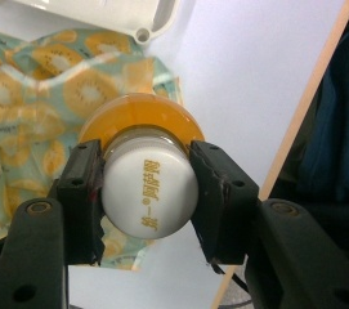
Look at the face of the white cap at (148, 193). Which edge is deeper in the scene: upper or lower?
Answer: the lower edge
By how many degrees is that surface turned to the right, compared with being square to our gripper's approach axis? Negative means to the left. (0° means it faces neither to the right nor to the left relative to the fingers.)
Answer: -1
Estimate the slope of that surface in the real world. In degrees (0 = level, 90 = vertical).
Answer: 3 deg
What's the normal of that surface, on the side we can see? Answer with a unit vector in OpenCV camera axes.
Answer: (0.18, 0.20, -0.96)
